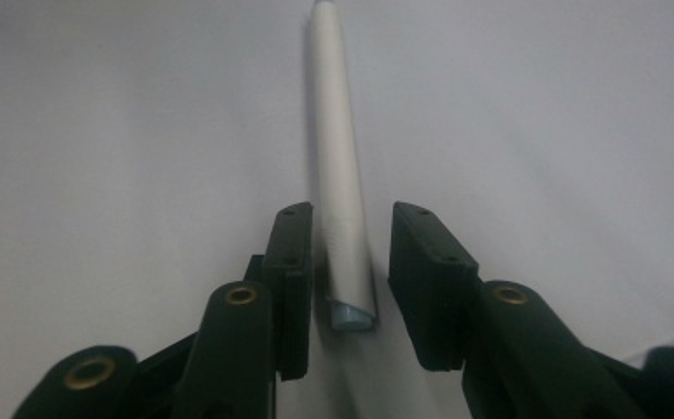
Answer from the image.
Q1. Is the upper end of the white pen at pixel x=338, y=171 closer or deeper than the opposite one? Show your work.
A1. Ends: upper x=323, y=1; lower x=352, y=330
Axis, lower to upper (right, down, forward): [-0.07, -0.85, 0.53]
Result: Deeper

